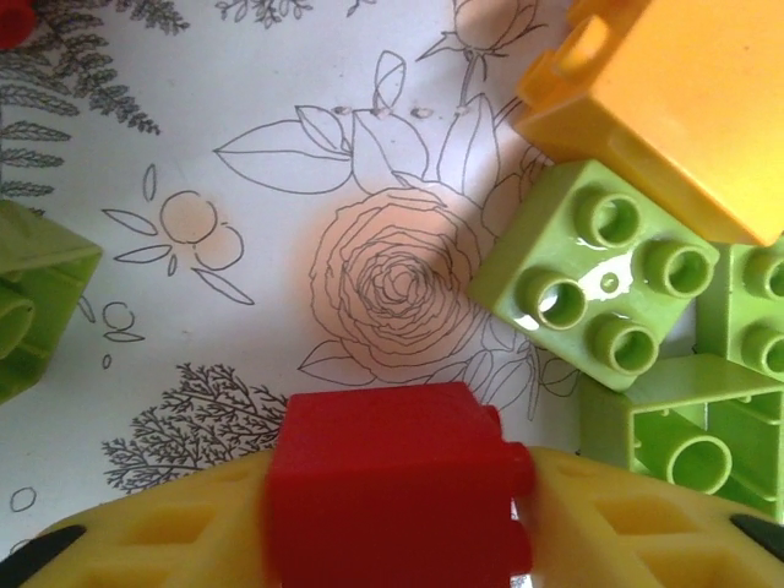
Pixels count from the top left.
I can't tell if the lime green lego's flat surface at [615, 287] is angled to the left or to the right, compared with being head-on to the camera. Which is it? to the right
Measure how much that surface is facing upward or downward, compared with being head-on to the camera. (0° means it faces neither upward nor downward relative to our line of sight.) 15° downward
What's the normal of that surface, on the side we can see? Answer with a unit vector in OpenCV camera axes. [0.08, 0.24, -0.97]
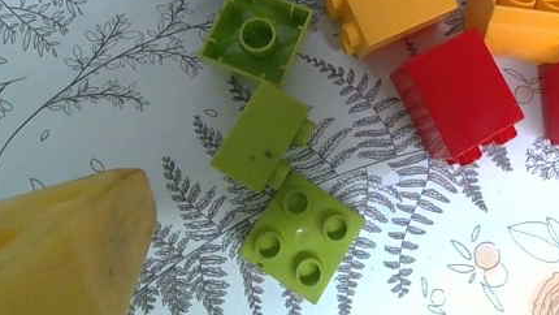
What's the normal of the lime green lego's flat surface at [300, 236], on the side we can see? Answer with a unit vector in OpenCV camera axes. [-0.08, 0.00, -1.00]
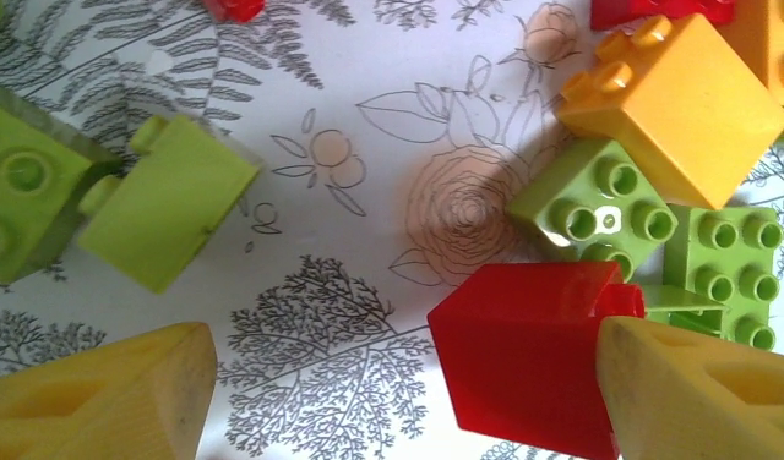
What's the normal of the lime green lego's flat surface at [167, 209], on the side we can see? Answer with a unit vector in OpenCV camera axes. [0.17, 0.18, -0.97]
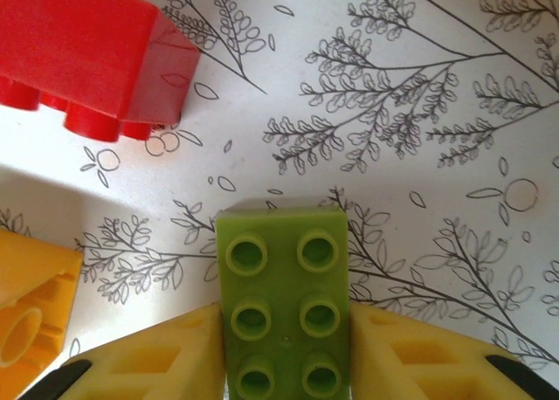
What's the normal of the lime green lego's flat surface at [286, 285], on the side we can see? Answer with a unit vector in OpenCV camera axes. [0.01, 0.16, -0.99]
